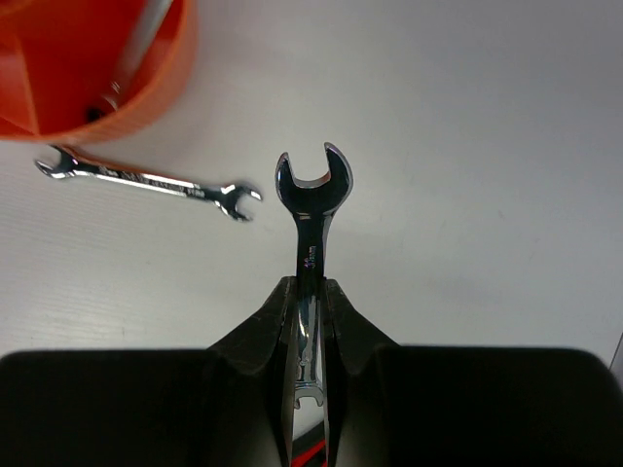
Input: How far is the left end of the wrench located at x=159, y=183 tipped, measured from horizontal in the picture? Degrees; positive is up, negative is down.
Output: 12
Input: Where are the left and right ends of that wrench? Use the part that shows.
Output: x=36, y=156 and x=260, y=205
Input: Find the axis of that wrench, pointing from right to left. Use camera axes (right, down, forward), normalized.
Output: (-0.95, -0.20, -0.25)
